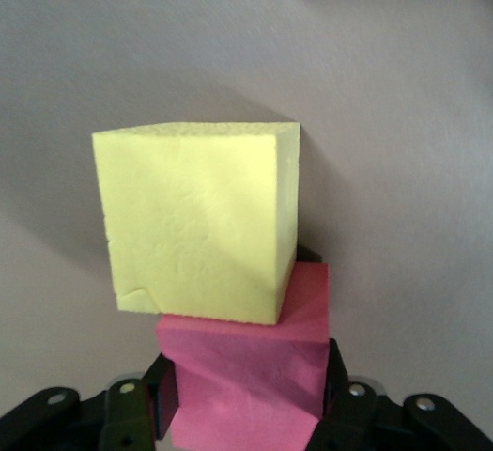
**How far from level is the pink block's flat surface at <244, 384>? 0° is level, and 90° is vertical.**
4°

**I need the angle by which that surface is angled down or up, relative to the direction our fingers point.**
16° down

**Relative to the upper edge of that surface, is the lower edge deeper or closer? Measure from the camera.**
deeper

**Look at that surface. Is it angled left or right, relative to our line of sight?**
left

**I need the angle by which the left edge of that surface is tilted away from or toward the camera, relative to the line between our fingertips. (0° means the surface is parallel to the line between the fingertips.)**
7° away

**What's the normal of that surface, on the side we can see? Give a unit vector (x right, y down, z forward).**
[-0.19, 0.35, -0.92]

